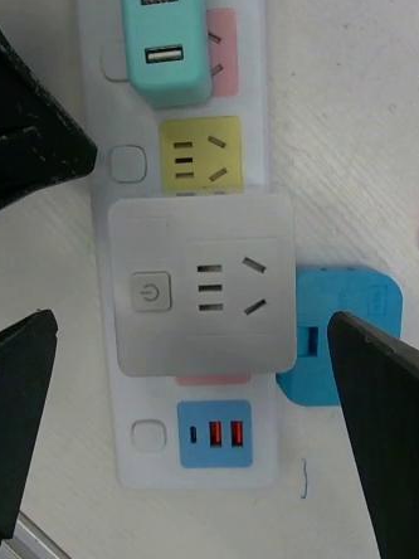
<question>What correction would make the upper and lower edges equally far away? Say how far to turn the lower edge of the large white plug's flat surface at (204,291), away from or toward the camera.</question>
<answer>turn it 15° toward the camera</answer>
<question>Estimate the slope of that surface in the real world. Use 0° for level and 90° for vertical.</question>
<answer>1°</answer>
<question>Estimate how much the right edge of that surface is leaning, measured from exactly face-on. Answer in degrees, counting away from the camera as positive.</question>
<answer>-4</answer>
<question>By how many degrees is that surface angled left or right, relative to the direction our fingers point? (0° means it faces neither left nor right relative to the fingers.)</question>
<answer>6° left</answer>
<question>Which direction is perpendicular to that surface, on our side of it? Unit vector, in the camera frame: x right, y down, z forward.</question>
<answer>x=-0.06, y=0.23, z=-0.97</answer>
